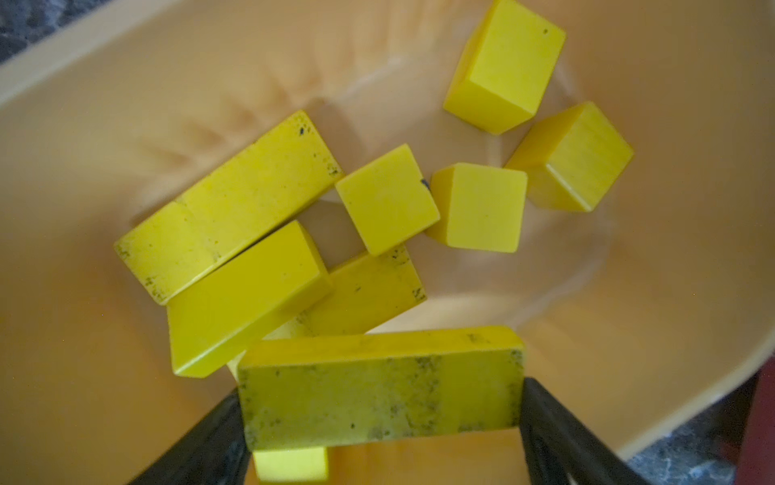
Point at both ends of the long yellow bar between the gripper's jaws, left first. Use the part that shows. (233, 402) and (532, 378)
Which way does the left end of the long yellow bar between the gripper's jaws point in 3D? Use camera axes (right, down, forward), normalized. [-1.00, 0.03, -0.09]
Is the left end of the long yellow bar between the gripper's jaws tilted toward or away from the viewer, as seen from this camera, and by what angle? Toward the viewer by 4 degrees
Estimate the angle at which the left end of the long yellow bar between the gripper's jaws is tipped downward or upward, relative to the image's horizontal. Downward by 5 degrees
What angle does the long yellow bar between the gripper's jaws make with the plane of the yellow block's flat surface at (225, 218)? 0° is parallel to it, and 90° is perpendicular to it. 2 degrees
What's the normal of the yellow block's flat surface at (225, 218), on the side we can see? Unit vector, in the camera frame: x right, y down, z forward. [0.13, 0.15, -0.98]
